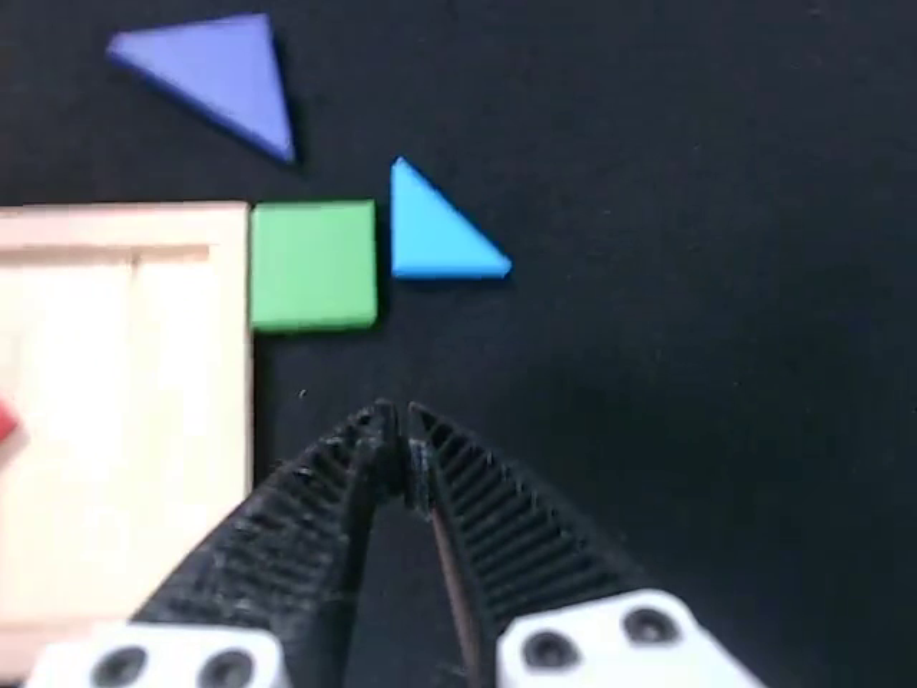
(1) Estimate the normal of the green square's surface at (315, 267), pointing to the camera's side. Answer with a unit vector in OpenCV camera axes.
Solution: [0.10, -0.20, -0.97]
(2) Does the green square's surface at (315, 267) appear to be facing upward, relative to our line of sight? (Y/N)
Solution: Y
